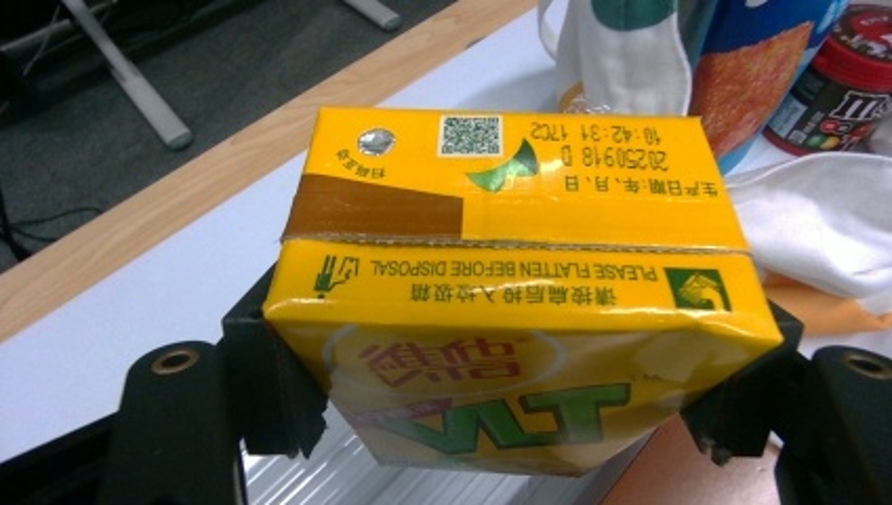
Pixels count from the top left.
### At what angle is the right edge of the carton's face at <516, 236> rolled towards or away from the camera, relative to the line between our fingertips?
towards the camera by 1°

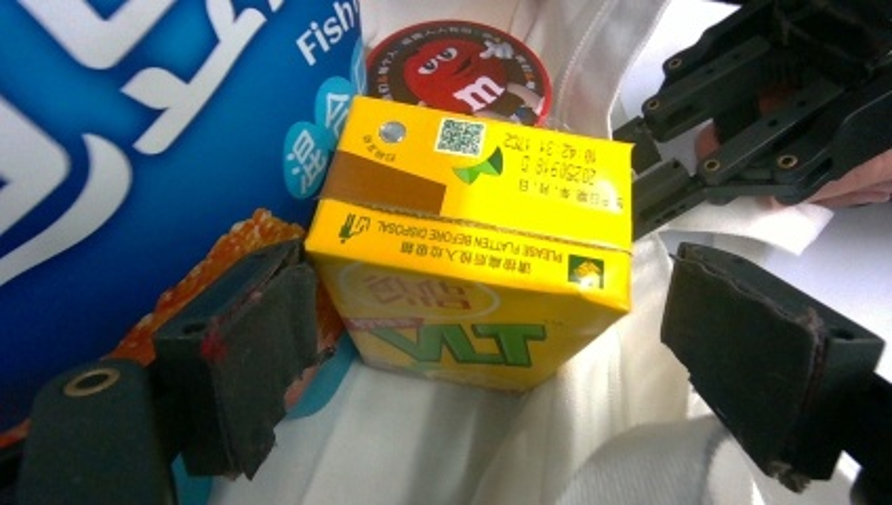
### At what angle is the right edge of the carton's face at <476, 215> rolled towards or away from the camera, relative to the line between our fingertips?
away from the camera by 1°

